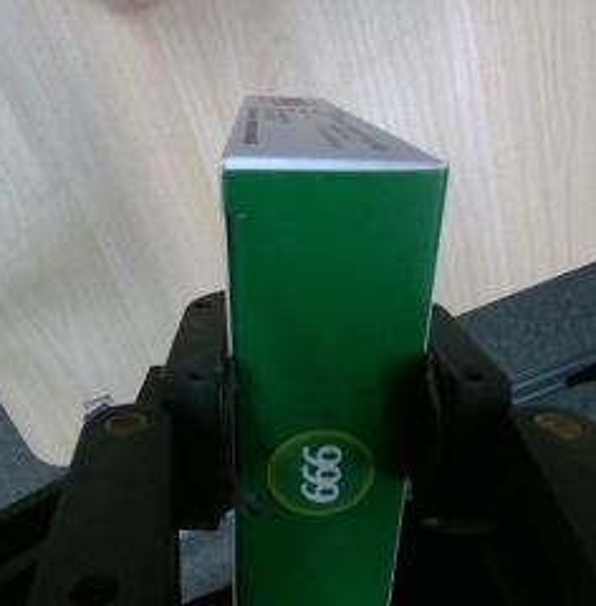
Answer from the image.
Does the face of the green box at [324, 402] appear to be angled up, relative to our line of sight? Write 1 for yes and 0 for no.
0
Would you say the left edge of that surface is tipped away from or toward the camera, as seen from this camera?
toward the camera
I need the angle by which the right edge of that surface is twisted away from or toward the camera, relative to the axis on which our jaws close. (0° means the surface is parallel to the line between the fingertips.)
away from the camera by 2 degrees
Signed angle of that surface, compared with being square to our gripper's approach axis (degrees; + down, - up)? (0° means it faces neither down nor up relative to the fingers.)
3
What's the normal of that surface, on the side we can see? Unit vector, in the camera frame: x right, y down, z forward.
(0.10, 0.34, -0.93)
